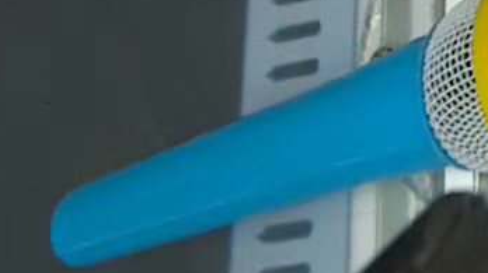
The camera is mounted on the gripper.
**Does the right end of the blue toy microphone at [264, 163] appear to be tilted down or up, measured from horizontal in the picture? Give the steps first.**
Ends: right [437, 98]; left [51, 243]
Result: Up

